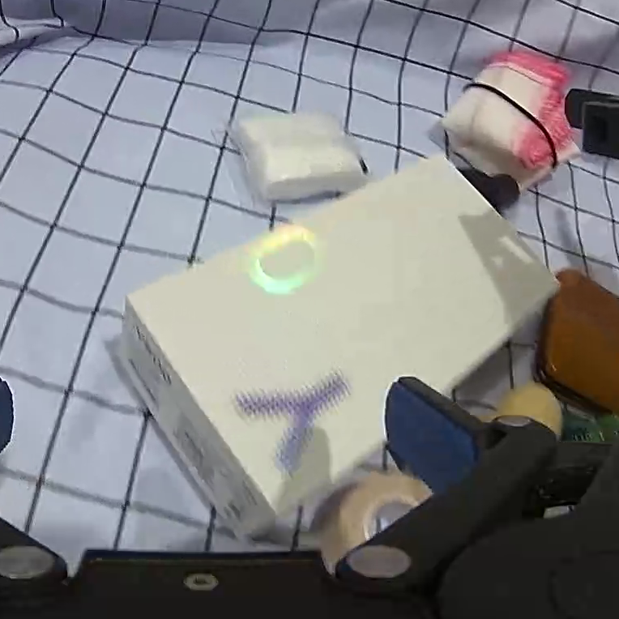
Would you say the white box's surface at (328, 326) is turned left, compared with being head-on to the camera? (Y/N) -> N
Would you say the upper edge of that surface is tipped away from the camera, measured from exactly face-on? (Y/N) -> Y
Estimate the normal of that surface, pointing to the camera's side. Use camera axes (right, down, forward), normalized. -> x=0.32, y=-0.46, z=-0.83
